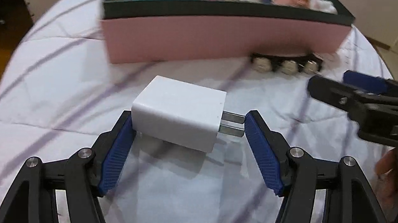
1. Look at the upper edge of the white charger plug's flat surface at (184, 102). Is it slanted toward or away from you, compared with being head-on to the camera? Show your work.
Normal (right, down, forward): x=0.20, y=-0.64, z=-0.75
Result: Away from me
